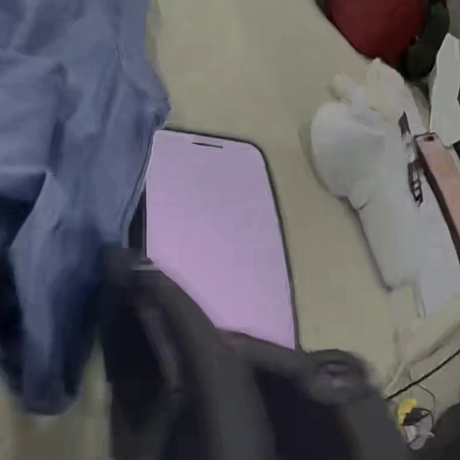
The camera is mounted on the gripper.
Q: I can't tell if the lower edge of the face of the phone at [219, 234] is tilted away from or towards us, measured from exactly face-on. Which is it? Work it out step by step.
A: Normal (right, down, forward): x=0.51, y=-0.34, z=-0.79
Result: towards
